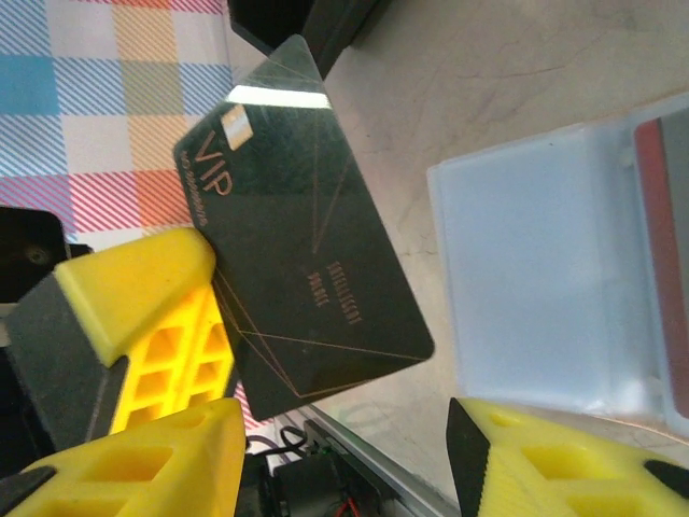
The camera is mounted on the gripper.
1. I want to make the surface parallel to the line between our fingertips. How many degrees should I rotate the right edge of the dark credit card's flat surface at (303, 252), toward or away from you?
Turn it 30 degrees away from me
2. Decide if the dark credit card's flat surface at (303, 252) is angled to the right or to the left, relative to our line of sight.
Left
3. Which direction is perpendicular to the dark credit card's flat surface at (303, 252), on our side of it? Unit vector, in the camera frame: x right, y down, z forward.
(-0.49, -0.02, -0.87)
